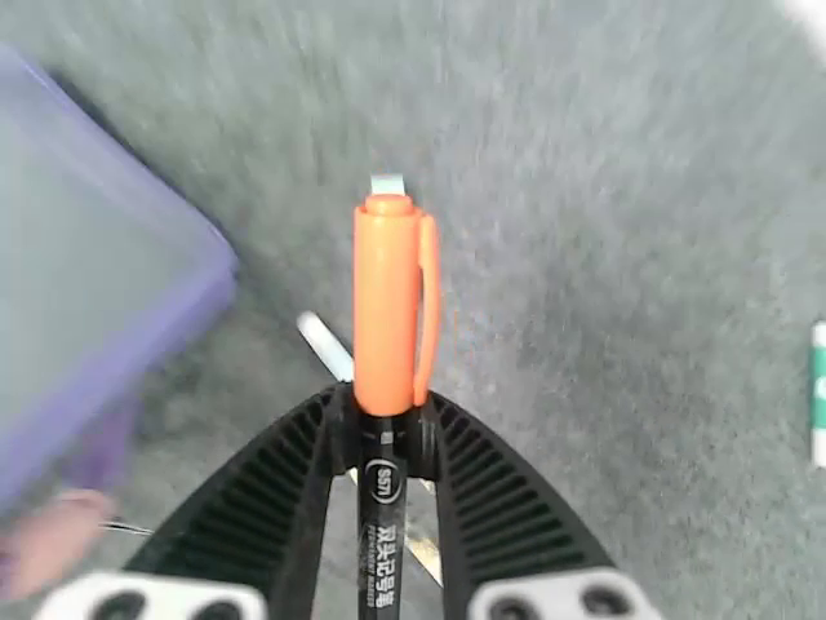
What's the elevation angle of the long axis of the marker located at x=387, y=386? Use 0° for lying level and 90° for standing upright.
20°
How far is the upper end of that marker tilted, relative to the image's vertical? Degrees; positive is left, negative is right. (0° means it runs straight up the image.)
-3
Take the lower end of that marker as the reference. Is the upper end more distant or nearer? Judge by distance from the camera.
Nearer
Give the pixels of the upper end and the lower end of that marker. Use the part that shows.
x=400, y=177 and x=373, y=619
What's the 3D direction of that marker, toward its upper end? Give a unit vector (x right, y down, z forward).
[0.07, -0.95, -0.32]
